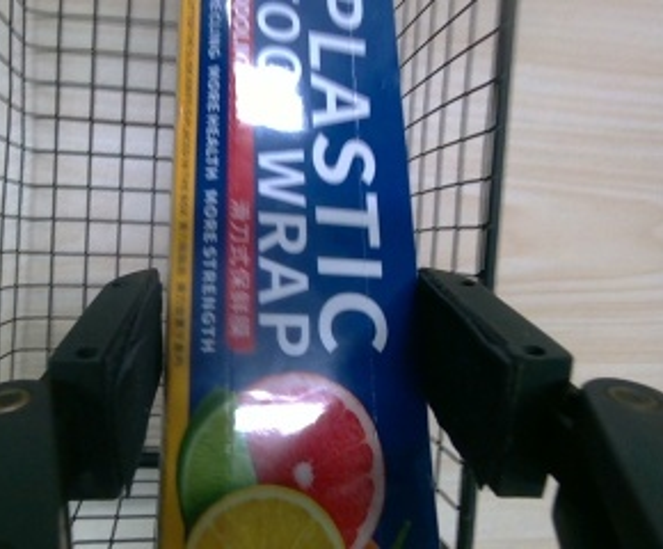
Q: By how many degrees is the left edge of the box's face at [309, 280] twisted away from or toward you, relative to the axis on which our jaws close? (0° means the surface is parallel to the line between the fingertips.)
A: Toward me by 7 degrees
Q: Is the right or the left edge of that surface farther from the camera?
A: The right edge
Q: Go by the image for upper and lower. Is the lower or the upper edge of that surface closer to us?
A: The lower edge
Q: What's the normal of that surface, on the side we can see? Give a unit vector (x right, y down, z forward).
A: x=0.30, y=-0.24, z=-0.92
